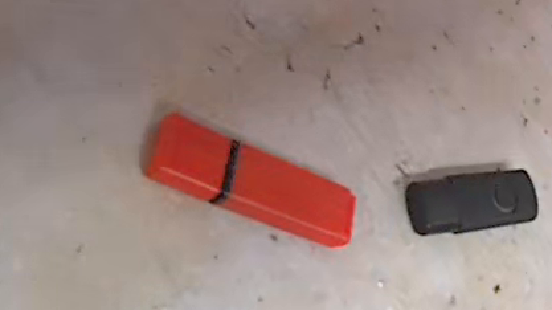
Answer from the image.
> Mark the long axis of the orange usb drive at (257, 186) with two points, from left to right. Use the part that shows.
(151, 143) and (355, 225)
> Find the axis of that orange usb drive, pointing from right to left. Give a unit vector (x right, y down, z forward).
(-0.86, -0.37, -0.36)
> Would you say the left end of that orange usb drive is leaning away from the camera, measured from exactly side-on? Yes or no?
No
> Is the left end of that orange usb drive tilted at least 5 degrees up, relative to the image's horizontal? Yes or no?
Yes
